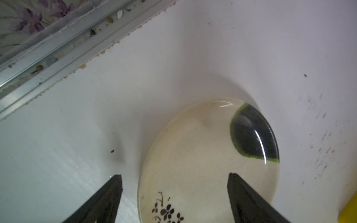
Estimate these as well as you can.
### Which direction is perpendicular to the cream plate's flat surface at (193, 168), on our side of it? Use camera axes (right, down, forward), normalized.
(0.30, 0.10, -0.95)

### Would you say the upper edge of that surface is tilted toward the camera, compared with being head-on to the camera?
yep

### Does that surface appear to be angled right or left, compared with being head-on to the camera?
right

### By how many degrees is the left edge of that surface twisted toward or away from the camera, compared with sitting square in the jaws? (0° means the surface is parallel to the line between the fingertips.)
toward by 16°

